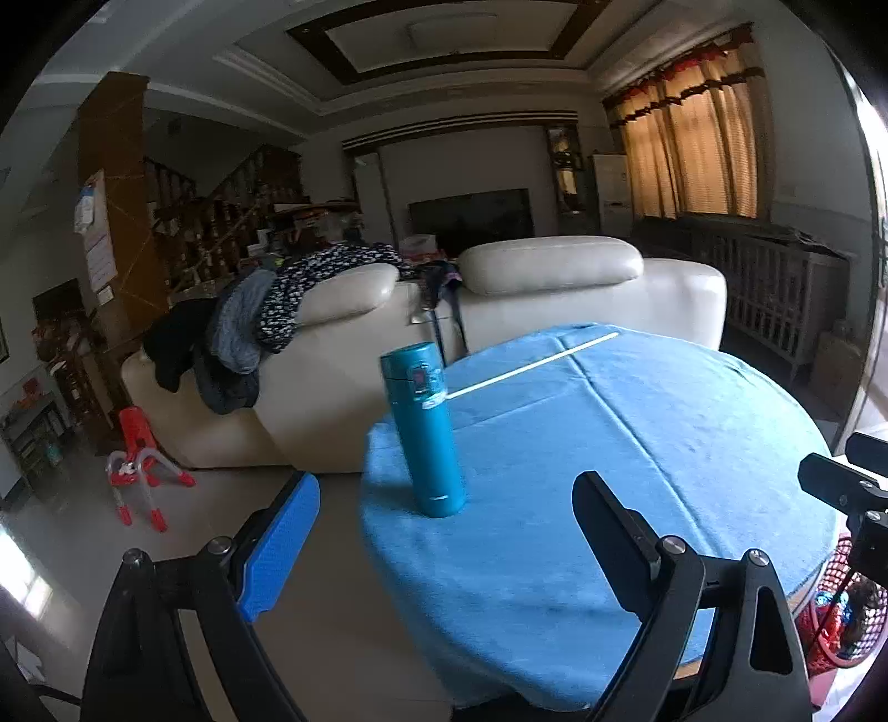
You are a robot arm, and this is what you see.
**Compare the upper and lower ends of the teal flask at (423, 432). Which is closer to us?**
upper

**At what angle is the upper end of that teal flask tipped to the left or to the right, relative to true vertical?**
0 deg

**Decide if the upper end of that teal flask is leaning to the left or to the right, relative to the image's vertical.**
left

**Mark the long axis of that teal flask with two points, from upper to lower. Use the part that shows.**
(406, 346) and (443, 517)

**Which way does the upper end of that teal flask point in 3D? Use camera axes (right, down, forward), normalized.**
[-0.14, -0.90, -0.42]

